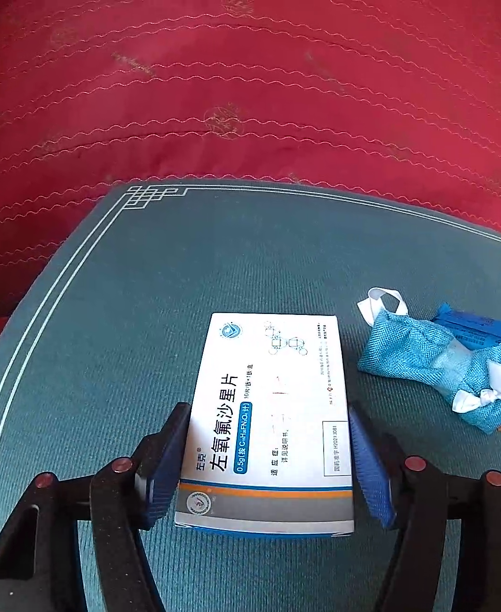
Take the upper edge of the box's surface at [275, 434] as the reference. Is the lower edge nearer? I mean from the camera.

yep

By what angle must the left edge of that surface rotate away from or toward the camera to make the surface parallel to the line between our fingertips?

turn it 1° toward the camera

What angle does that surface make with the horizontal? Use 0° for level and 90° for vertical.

6°

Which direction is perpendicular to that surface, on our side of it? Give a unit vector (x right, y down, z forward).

(-0.05, -0.70, -0.71)

